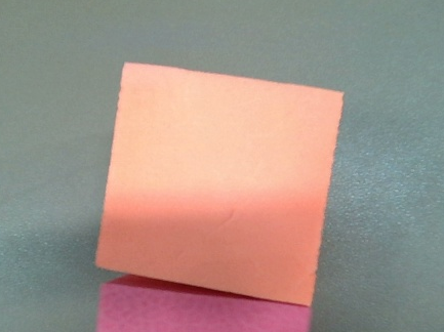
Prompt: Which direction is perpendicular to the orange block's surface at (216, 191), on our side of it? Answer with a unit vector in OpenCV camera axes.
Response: x=-0.11, y=-0.11, z=-0.99

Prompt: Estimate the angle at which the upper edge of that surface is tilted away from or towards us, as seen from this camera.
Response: Away by 3 degrees.

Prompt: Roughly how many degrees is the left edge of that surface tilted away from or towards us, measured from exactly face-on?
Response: Away by 7 degrees.

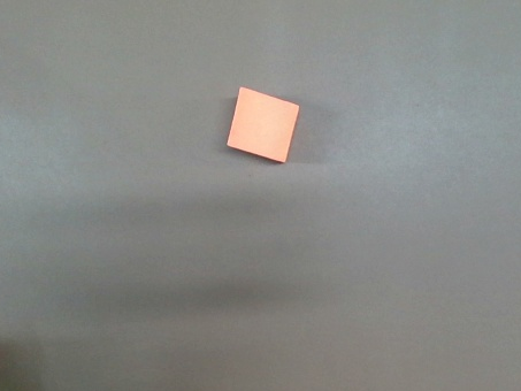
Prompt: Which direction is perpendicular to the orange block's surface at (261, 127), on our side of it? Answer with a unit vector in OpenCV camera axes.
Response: x=-0.12, y=0.07, z=-0.99

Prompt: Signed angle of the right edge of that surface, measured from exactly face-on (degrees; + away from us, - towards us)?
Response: -7

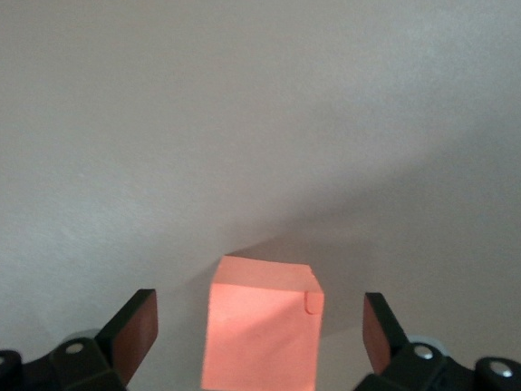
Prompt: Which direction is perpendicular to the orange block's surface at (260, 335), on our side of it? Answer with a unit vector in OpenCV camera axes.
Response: x=0.00, y=0.08, z=-1.00

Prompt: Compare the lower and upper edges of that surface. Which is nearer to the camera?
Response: Upper.

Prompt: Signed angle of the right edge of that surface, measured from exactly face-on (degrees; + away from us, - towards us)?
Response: 0

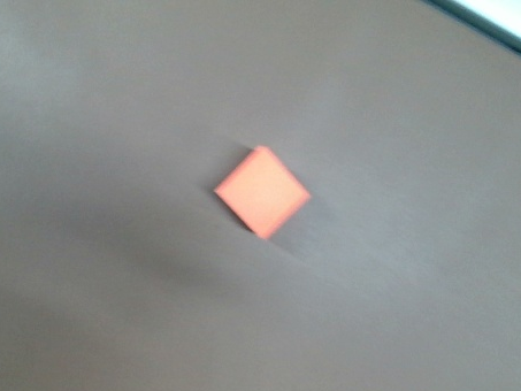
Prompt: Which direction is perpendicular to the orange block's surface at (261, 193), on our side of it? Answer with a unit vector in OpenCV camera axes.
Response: x=0.02, y=-0.03, z=-1.00

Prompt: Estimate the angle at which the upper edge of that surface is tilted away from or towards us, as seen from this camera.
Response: Away by 2 degrees.

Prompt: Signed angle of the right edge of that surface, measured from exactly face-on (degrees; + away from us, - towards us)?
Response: 1

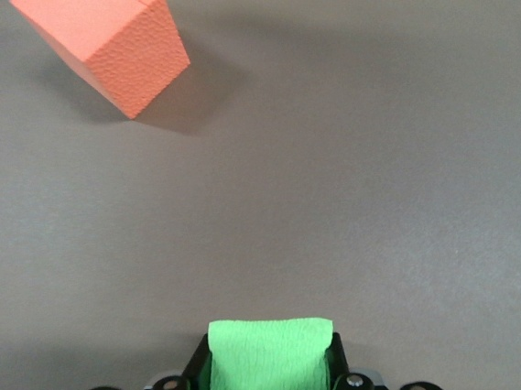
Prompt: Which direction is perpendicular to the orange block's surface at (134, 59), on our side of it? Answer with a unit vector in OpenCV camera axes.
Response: x=0.76, y=0.59, z=-0.27

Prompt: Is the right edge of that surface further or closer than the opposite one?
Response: Further.

